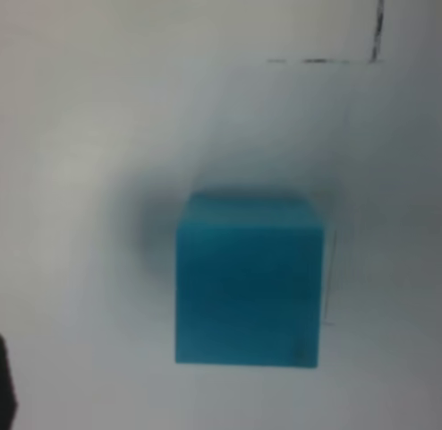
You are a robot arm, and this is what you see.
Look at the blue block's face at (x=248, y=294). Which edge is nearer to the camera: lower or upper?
Upper

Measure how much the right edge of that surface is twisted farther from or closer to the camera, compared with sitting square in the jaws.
3° closer

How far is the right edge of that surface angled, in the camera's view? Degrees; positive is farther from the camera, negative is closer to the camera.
3

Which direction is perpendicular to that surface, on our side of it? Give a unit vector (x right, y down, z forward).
[0.00, 0.20, -0.98]

